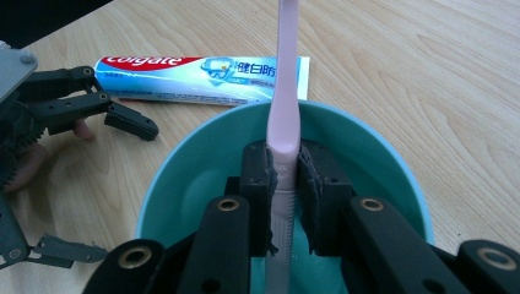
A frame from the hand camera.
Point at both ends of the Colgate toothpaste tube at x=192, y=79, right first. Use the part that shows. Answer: x=274, y=82 and x=96, y=76
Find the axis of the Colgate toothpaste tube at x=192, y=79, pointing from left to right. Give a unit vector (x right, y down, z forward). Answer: [0.99, 0.07, -0.15]
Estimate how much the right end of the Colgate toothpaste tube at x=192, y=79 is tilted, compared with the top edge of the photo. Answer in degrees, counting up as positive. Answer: -2
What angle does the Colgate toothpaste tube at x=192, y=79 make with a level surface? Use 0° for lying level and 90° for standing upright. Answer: 5 degrees
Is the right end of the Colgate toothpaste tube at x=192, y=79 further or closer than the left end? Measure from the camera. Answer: closer
